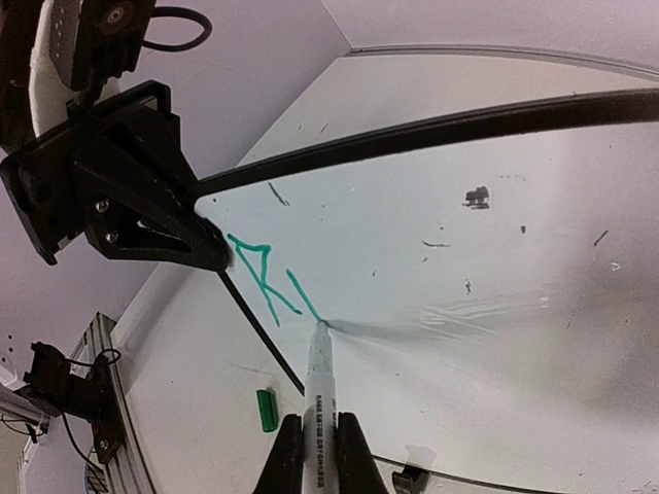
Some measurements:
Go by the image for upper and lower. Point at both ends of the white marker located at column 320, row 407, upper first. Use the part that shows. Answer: column 320, row 321 and column 320, row 493
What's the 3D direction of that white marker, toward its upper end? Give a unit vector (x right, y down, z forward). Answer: x=-0.02, y=-0.38, z=0.93
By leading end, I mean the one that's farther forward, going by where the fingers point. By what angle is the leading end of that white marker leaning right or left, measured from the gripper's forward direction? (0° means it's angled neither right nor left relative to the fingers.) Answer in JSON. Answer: {"direction": "none", "degrees": 0}
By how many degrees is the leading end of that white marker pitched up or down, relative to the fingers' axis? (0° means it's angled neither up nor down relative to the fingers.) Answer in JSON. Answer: {"direction": "down", "degrees": 4}
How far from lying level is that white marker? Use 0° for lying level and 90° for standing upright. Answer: 25 degrees
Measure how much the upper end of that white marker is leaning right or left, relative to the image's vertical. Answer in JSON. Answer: {"direction": "none", "degrees": 0}
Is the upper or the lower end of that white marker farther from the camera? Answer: upper
